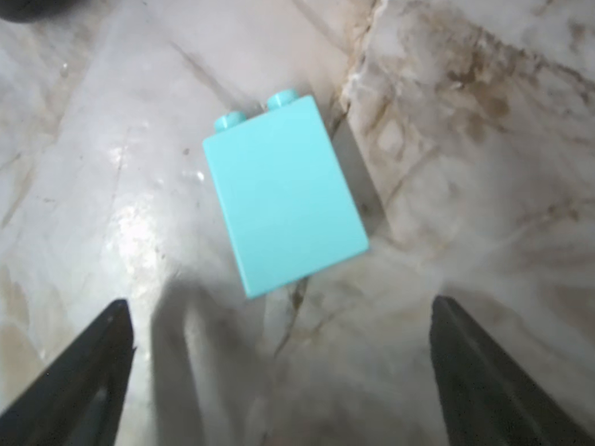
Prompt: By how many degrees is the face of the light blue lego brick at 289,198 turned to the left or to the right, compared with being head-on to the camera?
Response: to the left by 5°

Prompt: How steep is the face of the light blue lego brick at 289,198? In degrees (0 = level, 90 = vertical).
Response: 1°

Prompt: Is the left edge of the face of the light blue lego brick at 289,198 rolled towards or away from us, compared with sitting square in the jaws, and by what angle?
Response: away from us by 6°

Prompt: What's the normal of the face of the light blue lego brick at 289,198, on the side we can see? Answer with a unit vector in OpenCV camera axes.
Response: (-0.07, 0.05, -1.00)

